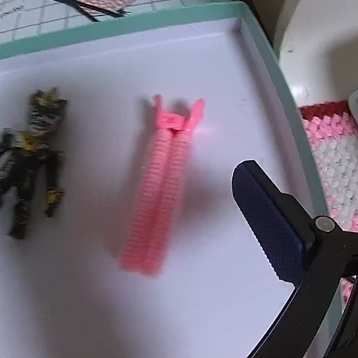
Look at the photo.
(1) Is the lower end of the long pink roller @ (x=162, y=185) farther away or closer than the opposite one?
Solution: Closer
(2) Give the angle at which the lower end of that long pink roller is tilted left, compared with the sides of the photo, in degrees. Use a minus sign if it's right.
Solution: 12
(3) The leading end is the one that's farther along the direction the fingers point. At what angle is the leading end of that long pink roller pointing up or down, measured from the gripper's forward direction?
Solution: Up by 42 degrees
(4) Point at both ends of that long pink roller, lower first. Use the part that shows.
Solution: (x=140, y=273) and (x=178, y=95)
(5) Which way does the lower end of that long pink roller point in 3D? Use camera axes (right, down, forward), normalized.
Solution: [-0.16, 0.95, -0.27]
